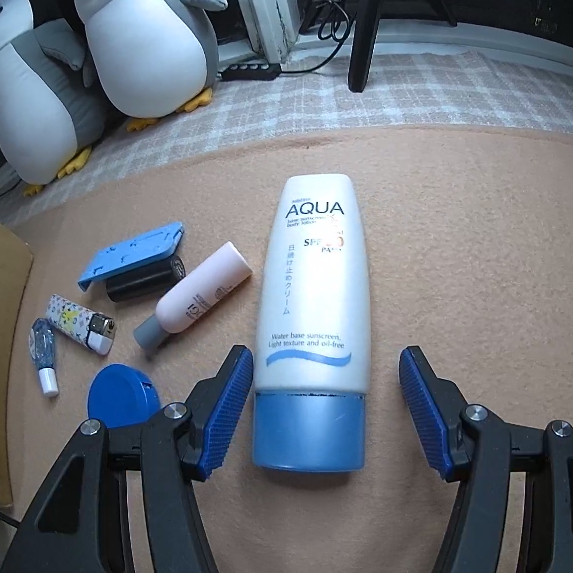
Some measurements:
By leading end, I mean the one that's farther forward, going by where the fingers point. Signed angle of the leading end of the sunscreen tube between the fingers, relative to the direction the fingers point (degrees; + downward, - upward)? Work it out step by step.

Ends: upper column 318, row 172; lower column 305, row 472
Axis, lower to upper (right, down, forward): [0.08, -0.91, 0.40]
Fingers: [0.12, -0.30, 0.95]
Result: -48

